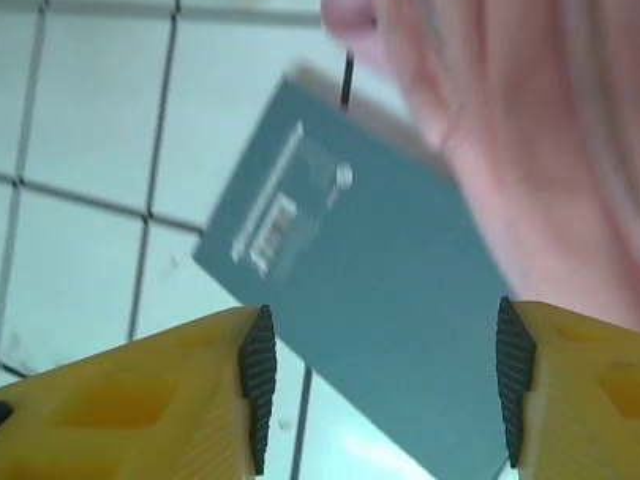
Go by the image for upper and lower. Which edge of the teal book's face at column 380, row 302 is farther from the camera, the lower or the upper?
Lower

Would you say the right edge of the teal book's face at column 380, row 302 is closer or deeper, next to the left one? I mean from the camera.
Closer

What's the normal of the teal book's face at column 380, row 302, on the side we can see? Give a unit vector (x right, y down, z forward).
[-0.50, 0.15, -0.85]

